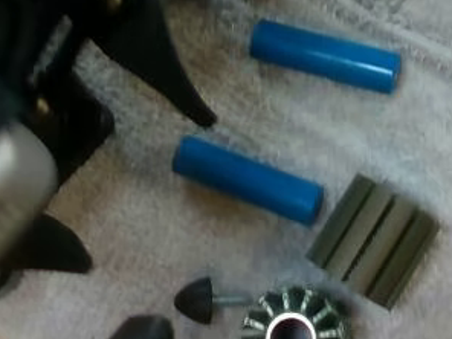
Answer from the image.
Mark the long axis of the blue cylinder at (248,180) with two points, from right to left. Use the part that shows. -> (320,208) and (176,153)
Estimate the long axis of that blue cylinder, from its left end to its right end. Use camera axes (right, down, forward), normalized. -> x=0.90, y=0.35, z=-0.27
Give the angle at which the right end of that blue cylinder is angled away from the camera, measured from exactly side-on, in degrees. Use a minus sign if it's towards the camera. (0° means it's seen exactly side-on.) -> -14
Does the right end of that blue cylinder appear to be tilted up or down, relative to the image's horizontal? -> down
